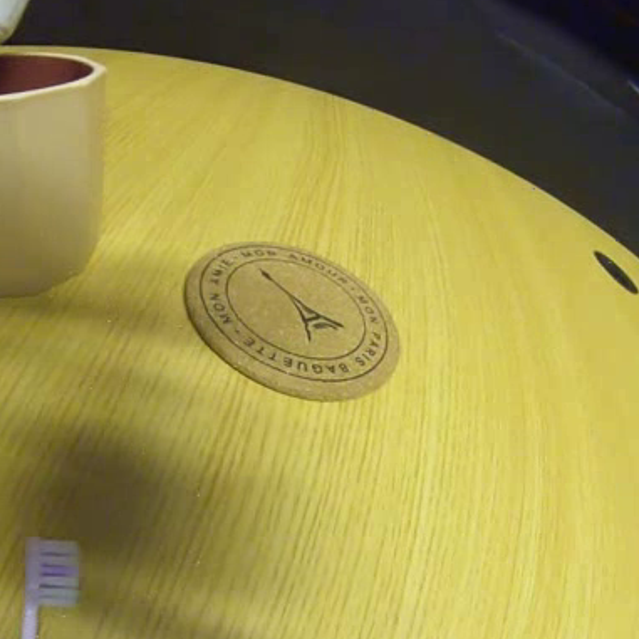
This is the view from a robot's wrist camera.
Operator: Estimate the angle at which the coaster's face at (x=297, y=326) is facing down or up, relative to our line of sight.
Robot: 44° up
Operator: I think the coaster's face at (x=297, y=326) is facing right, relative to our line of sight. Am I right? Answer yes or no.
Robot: yes
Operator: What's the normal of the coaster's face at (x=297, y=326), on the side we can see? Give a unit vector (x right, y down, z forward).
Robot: [0.37, -0.66, -0.65]
